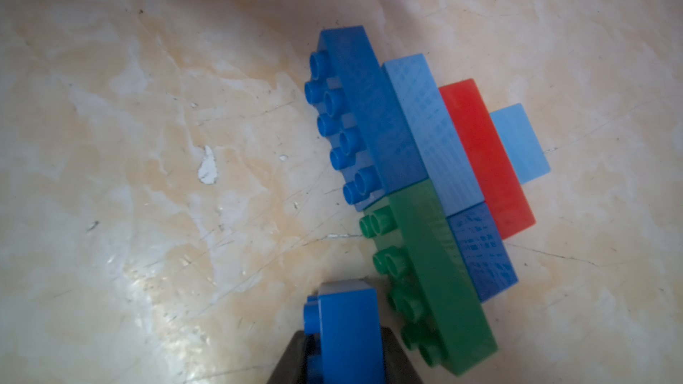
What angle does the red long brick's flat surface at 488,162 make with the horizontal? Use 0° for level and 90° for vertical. 3°
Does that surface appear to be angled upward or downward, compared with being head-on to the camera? Up
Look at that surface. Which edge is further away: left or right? Right
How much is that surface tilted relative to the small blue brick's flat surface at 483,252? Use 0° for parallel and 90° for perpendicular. 2°
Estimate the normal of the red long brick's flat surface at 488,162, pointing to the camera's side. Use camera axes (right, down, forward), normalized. (0.17, -0.21, -0.96)
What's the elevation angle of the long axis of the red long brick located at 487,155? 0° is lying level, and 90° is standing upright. 2°
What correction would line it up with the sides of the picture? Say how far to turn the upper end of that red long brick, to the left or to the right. Turn it right by 23°
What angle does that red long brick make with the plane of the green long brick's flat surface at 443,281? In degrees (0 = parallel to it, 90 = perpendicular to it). 0°
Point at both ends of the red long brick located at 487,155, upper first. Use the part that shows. 454,78 and 521,234
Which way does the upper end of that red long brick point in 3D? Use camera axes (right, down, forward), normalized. (-0.38, -0.92, 0.13)
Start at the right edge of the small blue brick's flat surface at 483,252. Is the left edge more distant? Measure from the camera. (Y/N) N
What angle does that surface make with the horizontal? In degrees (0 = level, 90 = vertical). 2°
